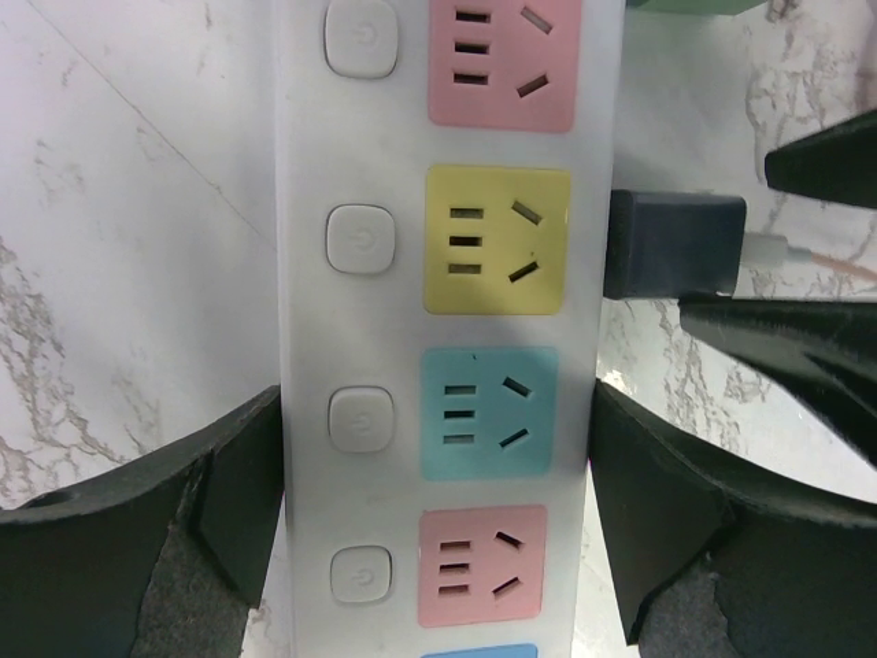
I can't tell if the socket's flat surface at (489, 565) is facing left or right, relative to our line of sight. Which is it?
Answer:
Right
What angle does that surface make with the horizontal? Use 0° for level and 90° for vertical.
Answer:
2°
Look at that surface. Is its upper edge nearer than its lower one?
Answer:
Yep
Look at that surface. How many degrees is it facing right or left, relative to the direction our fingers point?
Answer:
11° right
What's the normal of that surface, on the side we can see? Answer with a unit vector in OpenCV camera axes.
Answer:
[0.13, 0.17, -0.98]
